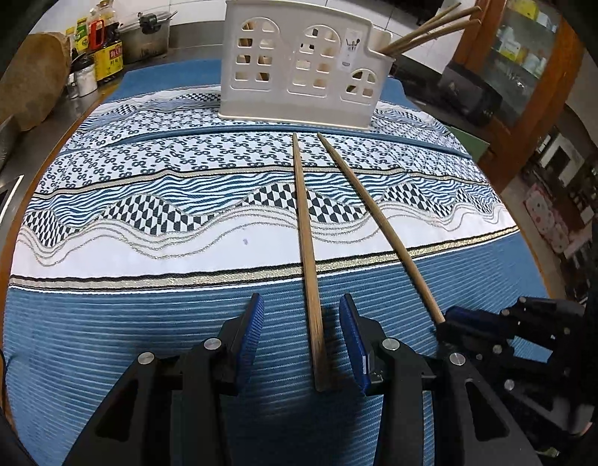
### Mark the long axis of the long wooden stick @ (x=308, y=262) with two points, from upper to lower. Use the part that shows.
(x=293, y=133) and (x=323, y=391)

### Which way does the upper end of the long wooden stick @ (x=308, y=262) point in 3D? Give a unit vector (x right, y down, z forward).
(-0.08, -0.82, 0.57)

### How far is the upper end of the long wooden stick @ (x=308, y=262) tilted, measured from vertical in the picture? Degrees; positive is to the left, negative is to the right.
7

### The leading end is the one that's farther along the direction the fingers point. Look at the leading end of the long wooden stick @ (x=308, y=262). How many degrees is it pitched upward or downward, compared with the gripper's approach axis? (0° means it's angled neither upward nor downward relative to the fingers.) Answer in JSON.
{"direction": "up", "degrees": 42}

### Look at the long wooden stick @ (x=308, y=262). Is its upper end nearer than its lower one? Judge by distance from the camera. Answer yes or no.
No.

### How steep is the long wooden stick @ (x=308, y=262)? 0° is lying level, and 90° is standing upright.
1°.

